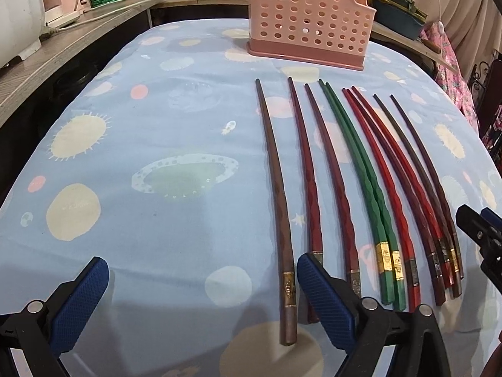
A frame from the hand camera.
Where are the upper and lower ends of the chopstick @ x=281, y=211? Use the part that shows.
x=256, y=79 and x=287, y=345
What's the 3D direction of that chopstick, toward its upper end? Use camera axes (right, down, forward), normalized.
(-0.05, -0.82, 0.57)
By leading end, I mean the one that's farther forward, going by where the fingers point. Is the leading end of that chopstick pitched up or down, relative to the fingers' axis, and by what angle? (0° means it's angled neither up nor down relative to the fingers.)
40 deg up.
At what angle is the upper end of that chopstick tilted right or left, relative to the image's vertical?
7 deg left.
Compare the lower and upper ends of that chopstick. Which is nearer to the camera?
Lower.
